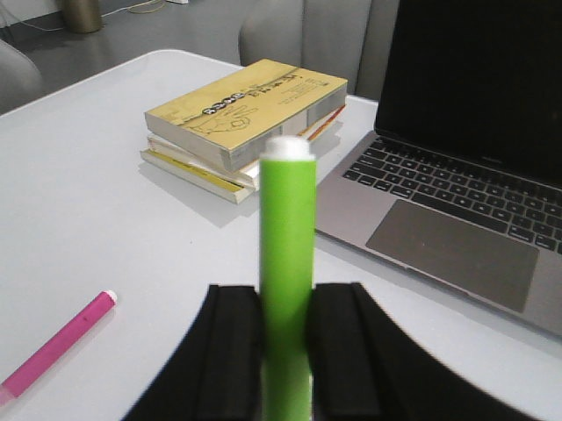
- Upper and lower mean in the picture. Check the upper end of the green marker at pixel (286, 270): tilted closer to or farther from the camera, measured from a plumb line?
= farther
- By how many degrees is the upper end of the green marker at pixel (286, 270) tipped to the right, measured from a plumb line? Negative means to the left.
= 2
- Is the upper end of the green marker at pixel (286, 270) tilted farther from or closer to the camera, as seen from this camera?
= closer
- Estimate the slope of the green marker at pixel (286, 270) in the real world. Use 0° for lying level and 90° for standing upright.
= 64 deg
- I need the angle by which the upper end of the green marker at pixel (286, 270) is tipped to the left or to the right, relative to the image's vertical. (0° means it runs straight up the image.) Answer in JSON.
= {"direction": "none", "degrees": 0}
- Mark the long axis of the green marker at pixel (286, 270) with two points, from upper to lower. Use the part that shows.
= (287, 136) and (285, 420)
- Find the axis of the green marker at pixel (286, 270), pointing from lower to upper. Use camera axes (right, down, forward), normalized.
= (0.00, -0.97, -0.25)
